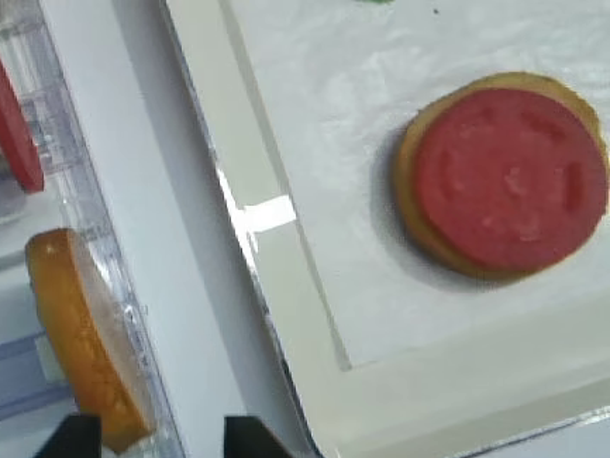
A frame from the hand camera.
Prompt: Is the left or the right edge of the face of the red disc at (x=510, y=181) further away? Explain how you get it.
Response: Normal (right, down, forward): [0.18, -0.18, -0.97]
Result: Right.

